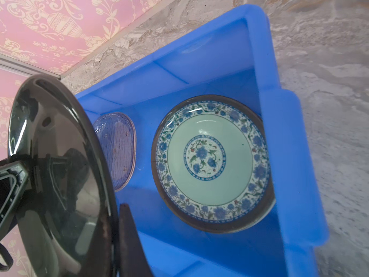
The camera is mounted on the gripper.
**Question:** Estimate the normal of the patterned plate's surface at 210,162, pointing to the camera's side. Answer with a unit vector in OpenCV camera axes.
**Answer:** [-0.50, -0.14, -0.85]

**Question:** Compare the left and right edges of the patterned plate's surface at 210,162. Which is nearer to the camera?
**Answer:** the right edge

